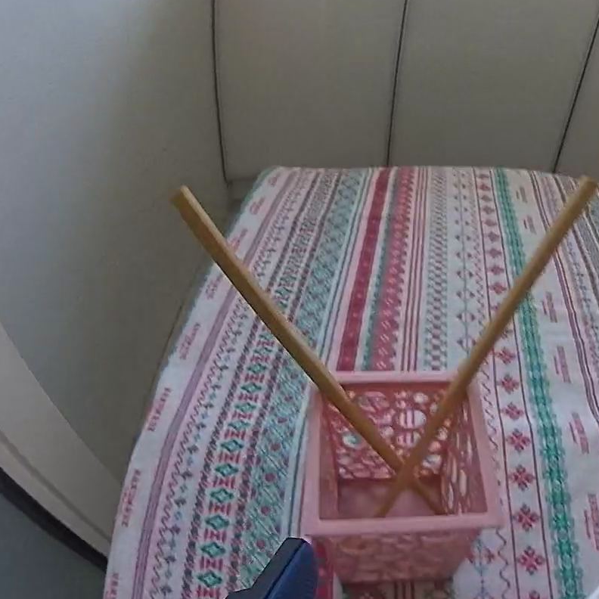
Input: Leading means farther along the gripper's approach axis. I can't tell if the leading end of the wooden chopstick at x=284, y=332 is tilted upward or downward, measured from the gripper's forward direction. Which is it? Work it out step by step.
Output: Ends: lower x=402, y=469; upper x=176, y=191
Axis, upper to lower (right, down, forward): (0.61, 0.77, 0.19)
Fingers: (0.35, -0.02, 0.94)
Result: Down.
